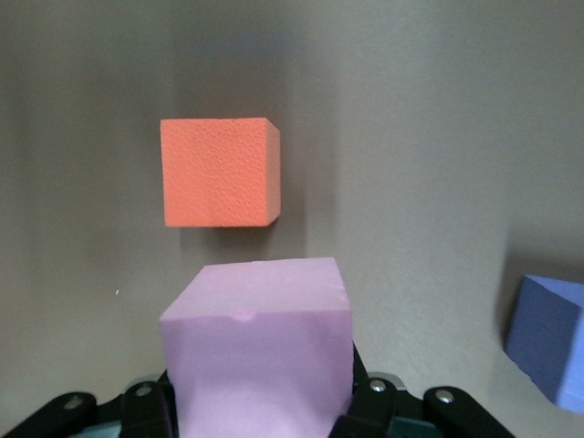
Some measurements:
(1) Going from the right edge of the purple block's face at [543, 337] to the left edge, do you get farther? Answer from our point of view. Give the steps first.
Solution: Normal (right, down, forward): x=-0.98, y=-0.14, z=0.10
Result: yes
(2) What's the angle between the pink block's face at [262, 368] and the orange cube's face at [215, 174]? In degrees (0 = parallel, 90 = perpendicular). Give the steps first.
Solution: Normal (right, down, forward): x=-0.03, y=0.16, z=-0.99
Other normal: x=-0.10, y=0.10, z=-0.99
Result: 5 degrees
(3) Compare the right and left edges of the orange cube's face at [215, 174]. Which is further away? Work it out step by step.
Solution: Normal (right, down, forward): x=-0.10, y=0.10, z=-0.99
Result: left
